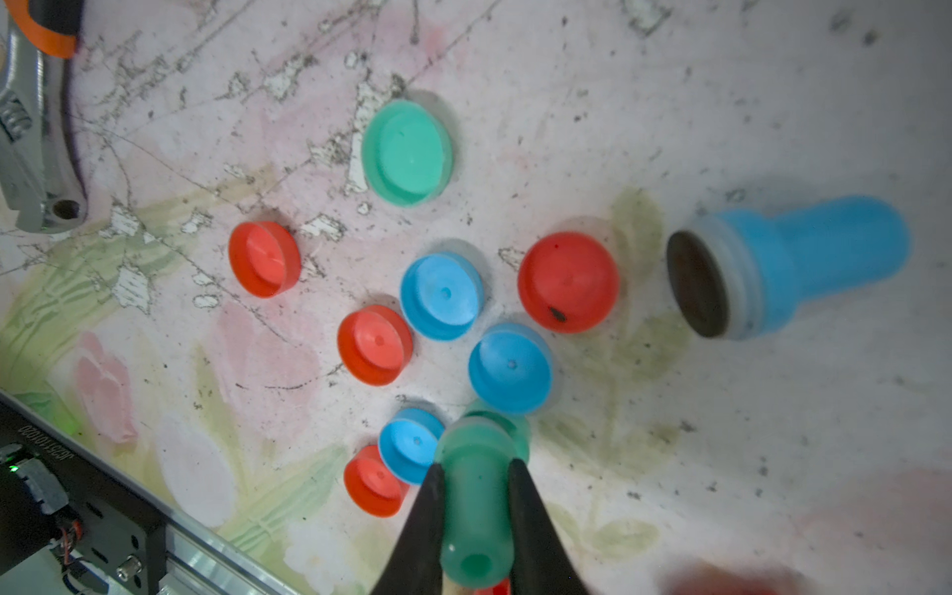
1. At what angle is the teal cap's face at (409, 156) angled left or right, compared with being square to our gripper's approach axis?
18° left
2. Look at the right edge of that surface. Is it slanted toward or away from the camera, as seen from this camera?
toward
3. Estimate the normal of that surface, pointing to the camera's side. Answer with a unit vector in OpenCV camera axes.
[-0.30, 0.35, -0.89]
